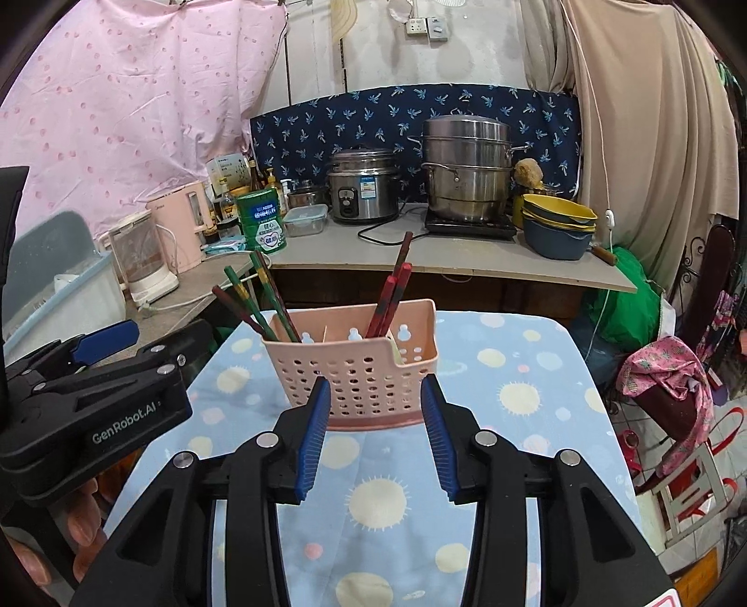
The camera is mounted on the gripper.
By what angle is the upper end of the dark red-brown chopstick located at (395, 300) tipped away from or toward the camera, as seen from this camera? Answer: Toward by 48 degrees.
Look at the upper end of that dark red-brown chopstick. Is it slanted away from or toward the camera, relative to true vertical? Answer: Toward.
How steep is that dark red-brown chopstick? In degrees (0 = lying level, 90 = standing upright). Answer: 65 degrees.
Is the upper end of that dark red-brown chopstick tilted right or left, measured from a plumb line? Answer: Right.
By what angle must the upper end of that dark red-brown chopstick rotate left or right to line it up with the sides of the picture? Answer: Turn it left by 21 degrees.
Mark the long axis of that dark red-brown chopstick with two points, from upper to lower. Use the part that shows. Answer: (409, 263) and (381, 337)
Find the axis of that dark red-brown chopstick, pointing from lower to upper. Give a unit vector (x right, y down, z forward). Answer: (0.18, -0.63, -0.76)
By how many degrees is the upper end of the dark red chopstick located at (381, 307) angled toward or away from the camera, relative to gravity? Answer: Toward by 19 degrees.
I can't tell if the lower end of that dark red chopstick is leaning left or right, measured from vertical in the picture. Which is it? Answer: Left.
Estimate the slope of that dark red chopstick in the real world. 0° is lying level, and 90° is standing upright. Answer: 65 degrees.
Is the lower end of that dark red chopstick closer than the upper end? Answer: No.
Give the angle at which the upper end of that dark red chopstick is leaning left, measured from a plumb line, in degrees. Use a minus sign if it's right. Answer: -17
